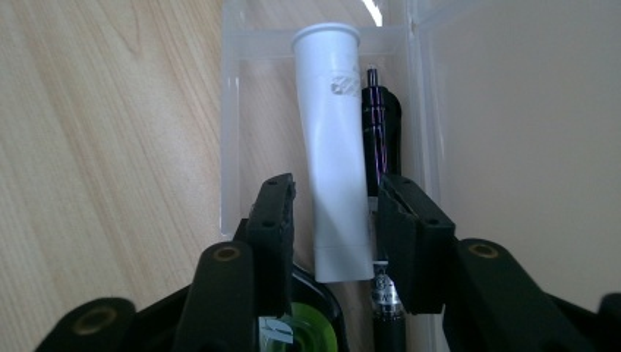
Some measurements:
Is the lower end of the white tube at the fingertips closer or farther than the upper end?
Closer
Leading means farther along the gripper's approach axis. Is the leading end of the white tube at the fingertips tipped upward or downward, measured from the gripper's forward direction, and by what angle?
Up by 67°
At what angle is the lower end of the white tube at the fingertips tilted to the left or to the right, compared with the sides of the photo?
Right by 5°
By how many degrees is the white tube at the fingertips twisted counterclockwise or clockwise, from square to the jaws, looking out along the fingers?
CCW by 5°
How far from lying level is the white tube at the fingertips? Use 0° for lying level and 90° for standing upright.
1°
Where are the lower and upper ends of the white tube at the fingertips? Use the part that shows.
(347, 280) and (324, 23)
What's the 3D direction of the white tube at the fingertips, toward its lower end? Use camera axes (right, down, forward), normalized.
[0.08, 0.99, -0.09]
